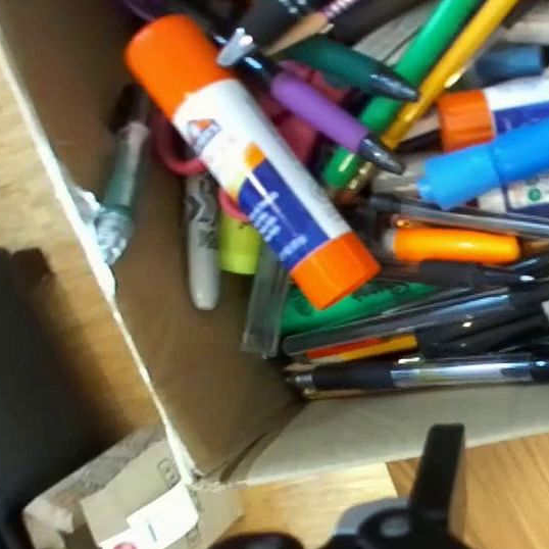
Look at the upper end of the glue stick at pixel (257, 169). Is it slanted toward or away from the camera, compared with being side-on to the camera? Away
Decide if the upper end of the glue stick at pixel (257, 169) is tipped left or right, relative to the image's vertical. Left
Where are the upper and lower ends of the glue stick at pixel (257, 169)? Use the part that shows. (145, 26) and (351, 292)
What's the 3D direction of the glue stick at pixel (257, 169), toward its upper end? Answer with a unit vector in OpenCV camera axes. [-0.59, -0.79, 0.17]
